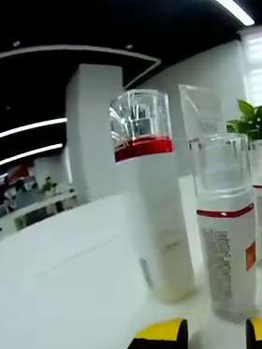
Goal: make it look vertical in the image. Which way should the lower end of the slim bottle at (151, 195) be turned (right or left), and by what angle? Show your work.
Ends: lower (175, 301); upper (138, 89)
Result: turn it 10° left
